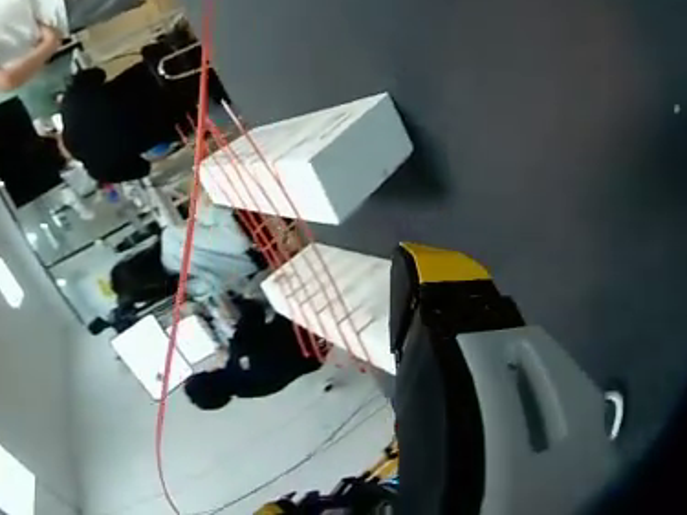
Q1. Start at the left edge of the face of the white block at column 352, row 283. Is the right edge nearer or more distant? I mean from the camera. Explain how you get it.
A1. Normal (right, down, forward): [-0.38, -0.76, -0.53]
Result: Nearer

